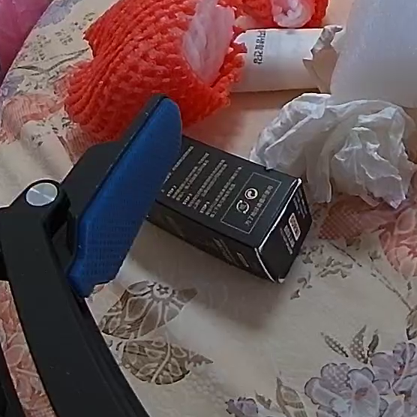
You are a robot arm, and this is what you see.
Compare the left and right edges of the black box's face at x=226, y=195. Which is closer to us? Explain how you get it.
Normal (right, down, forward): x=-0.29, y=-0.49, z=-0.82
Result: right
